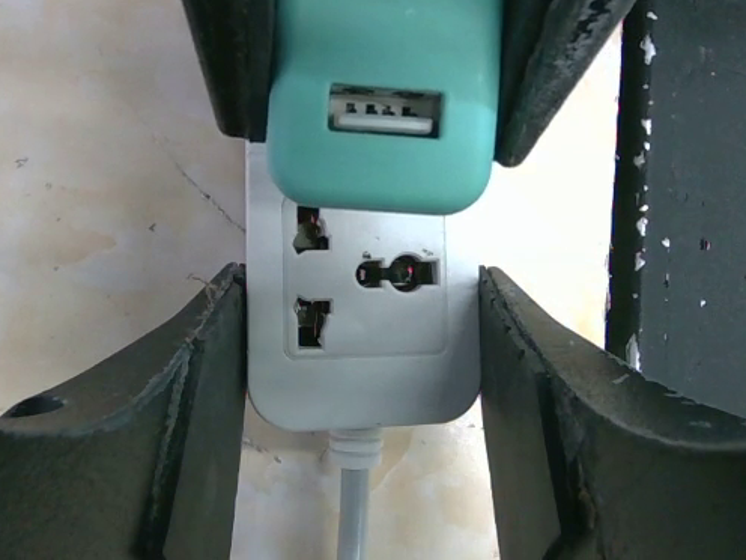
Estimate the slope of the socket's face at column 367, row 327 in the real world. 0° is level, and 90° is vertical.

8°

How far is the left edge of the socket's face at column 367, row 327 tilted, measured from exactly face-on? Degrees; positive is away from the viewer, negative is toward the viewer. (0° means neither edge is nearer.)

-7

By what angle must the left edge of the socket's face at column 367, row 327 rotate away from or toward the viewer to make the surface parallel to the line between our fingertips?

Turn it away from the viewer by 7°

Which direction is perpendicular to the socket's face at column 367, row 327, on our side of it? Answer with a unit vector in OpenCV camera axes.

x=0.13, y=0.07, z=-0.99

